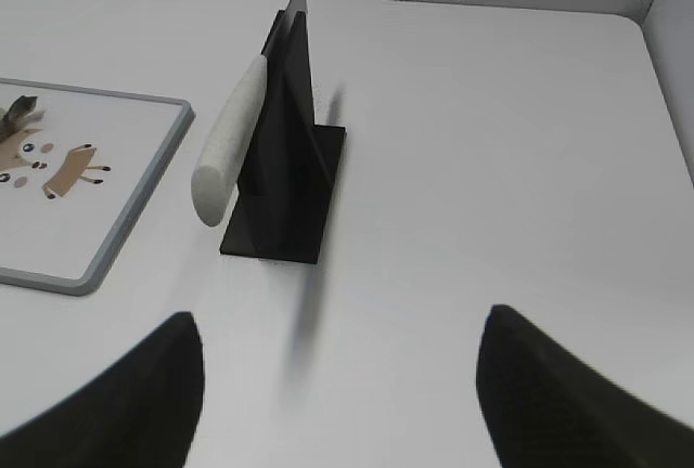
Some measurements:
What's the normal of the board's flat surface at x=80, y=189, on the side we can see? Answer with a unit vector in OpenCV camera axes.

x=-0.03, y=-0.61, z=-0.79

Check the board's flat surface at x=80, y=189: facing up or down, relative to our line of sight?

Up.

